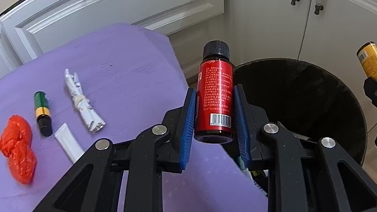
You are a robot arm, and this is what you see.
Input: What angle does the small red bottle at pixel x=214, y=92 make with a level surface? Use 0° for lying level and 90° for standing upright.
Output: 8 degrees
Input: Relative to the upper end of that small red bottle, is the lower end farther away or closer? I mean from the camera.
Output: closer
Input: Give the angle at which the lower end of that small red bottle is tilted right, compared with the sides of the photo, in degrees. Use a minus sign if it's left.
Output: -3
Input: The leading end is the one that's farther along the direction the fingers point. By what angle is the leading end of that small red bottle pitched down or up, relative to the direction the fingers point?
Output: up by 31 degrees
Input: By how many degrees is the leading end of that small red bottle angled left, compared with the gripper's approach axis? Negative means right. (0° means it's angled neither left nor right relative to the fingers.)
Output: -4
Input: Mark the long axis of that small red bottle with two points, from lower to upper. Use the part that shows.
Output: x=211, y=143 and x=217, y=40
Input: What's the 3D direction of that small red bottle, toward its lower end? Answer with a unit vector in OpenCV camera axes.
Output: x=-0.13, y=0.90, z=-0.42
